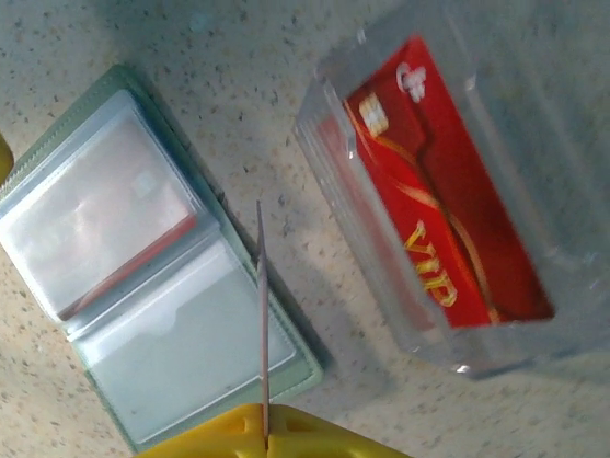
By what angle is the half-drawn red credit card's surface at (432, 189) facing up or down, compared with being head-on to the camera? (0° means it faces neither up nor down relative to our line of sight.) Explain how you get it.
Normal (right, down, forward): x=-0.73, y=0.34, z=-0.60
Result: 19 degrees down

